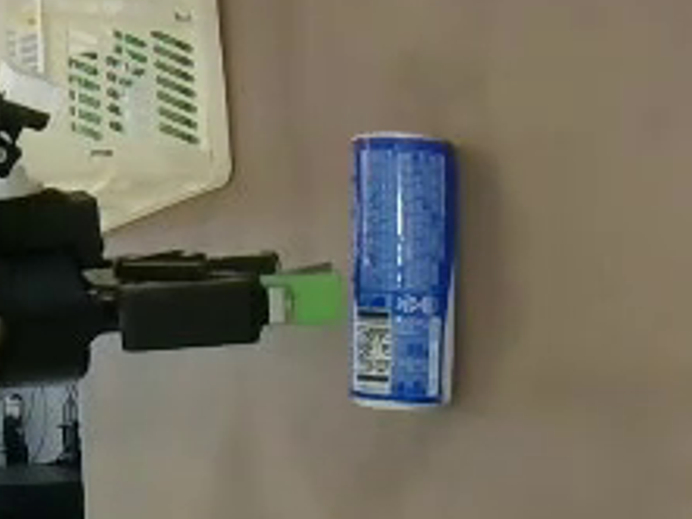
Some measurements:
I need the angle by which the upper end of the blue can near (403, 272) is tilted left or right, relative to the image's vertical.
3° right

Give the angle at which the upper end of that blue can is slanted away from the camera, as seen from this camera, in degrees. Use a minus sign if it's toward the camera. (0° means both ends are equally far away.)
3

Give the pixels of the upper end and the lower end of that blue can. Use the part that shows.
(409, 136) and (393, 408)

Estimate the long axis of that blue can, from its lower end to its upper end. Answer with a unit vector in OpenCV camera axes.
x=0.07, y=-1.00, z=0.05

